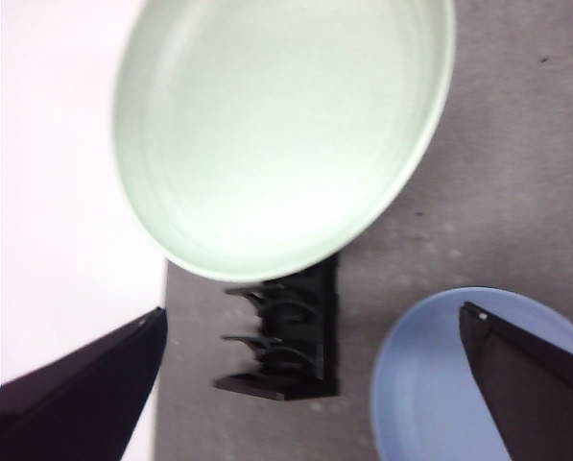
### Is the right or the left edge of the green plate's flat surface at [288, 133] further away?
Left

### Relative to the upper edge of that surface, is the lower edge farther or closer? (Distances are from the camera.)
Closer

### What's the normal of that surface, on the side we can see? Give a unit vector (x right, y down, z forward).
[-0.44, -0.14, -0.89]

